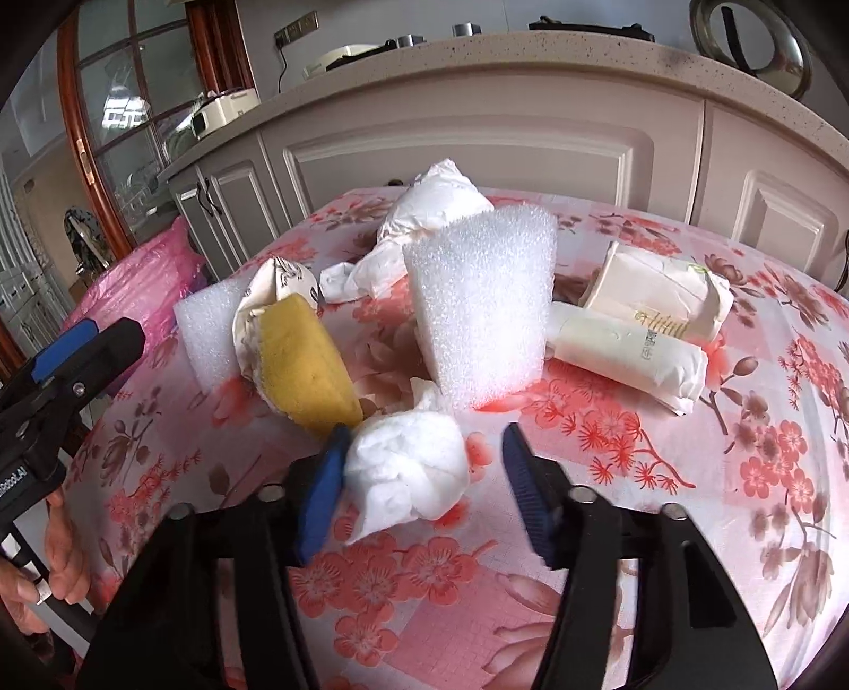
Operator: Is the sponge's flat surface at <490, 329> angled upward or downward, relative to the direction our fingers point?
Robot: Down.
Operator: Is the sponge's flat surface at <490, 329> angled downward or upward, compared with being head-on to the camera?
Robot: Down.
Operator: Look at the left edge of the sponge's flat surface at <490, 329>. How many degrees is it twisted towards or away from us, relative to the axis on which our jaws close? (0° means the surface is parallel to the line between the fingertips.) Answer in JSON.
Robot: {"direction": "towards", "degrees": 15}
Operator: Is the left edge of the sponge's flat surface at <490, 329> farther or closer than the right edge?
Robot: Closer.
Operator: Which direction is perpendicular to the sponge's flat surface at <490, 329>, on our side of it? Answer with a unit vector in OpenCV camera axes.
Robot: x=0.25, y=0.65, z=-0.72
